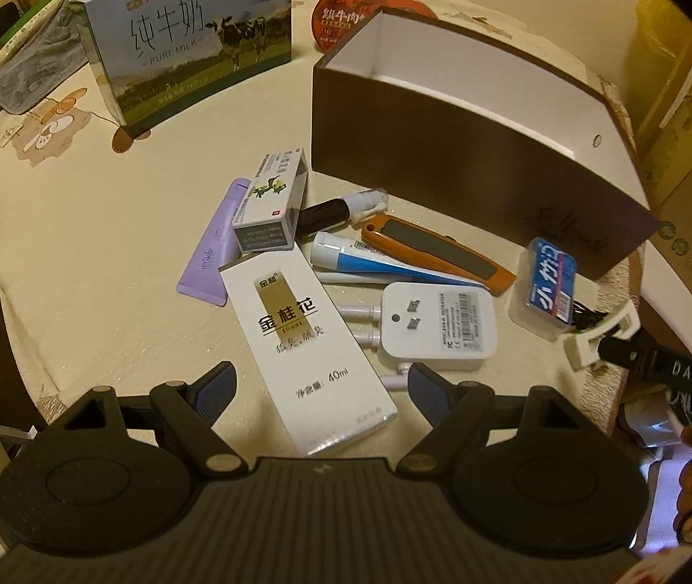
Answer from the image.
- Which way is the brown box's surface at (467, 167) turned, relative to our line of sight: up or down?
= Down
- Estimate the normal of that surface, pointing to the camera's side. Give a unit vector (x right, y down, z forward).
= (-0.33, 0.85, -0.42)
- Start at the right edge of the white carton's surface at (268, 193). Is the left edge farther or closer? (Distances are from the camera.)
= Farther
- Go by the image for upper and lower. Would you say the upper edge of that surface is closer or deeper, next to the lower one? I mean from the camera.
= Deeper
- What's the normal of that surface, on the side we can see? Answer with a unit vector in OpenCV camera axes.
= (-0.15, -0.69, -0.71)
